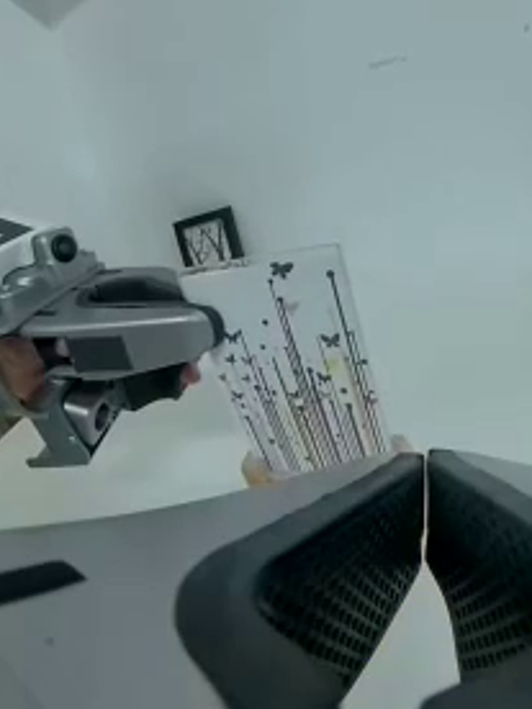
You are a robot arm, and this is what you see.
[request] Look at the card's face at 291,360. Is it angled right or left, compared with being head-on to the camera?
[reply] left
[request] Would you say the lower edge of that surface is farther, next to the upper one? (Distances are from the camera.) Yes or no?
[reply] yes
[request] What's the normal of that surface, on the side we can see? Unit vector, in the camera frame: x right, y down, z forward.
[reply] (-0.41, 0.50, -0.76)
